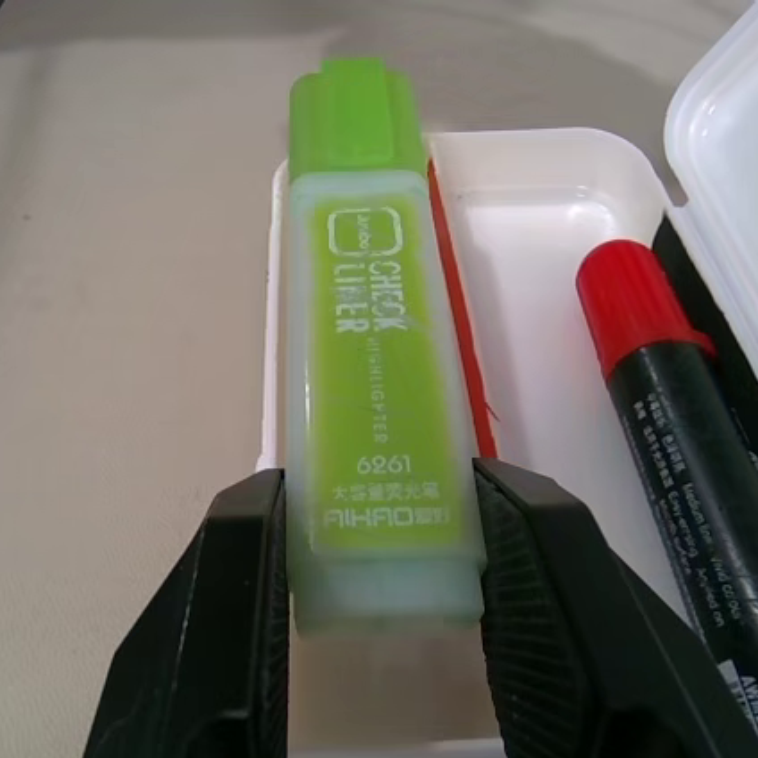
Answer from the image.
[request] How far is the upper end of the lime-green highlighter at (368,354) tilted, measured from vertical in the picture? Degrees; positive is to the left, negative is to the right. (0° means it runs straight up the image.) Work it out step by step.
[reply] Ends: upper (348,59); lower (385,629)
Result: 4
